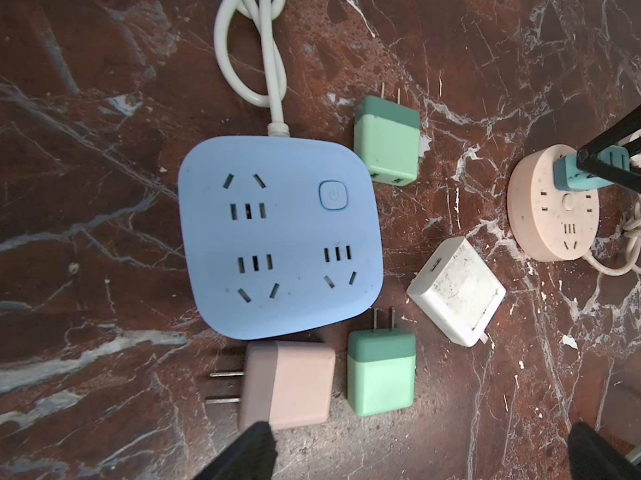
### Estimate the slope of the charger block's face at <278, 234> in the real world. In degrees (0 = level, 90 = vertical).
0 deg

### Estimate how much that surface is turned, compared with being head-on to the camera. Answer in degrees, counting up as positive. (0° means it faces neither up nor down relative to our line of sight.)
6

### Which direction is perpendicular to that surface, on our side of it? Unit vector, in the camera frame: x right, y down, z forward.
(0.20, -0.09, -0.97)

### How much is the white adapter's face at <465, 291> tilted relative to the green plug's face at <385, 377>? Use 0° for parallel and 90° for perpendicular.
1 deg

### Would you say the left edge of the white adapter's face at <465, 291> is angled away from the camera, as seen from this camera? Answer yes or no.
no

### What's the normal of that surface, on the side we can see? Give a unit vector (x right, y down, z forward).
(0.19, -0.09, -0.98)

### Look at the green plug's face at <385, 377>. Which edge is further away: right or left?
the right edge

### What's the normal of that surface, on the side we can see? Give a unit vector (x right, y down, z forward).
(0.19, -0.07, -0.98)

